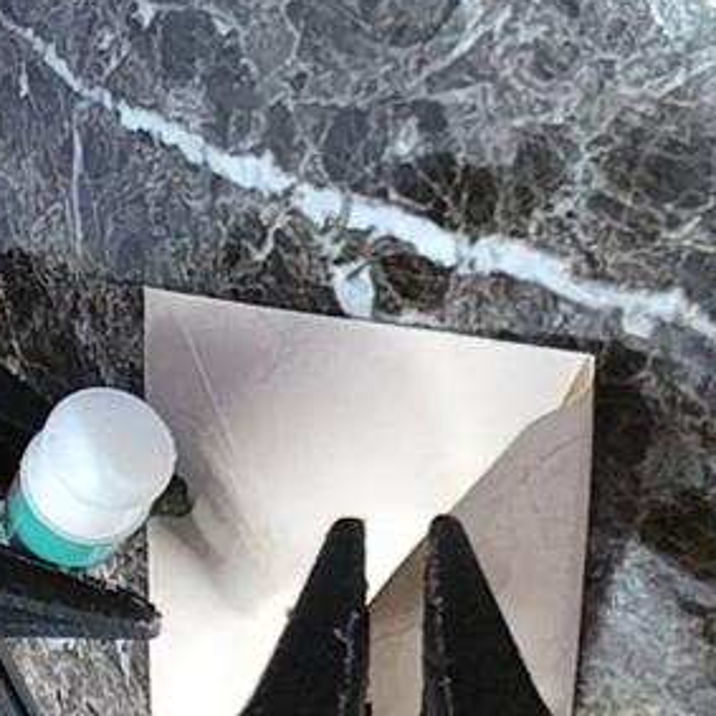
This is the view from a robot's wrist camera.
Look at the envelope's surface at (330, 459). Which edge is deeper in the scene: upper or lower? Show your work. Normal (right, down, forward): x=-0.71, y=0.08, z=-0.70
Result: Lower
